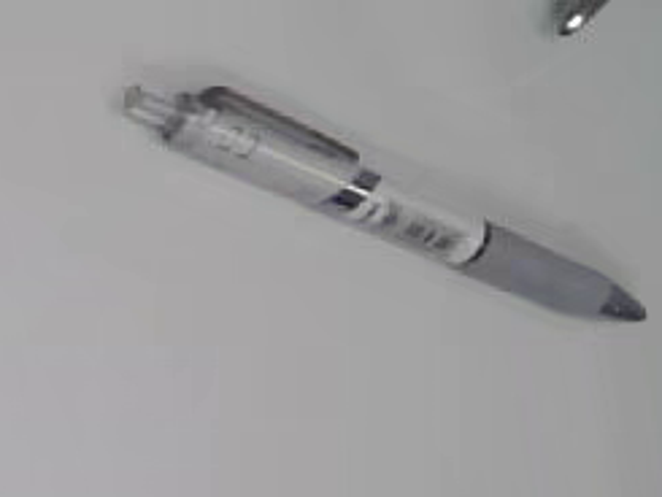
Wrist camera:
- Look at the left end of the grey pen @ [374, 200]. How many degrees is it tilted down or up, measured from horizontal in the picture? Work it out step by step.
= Ends: left [128, 89]; right [640, 322]
Result: up by 25 degrees
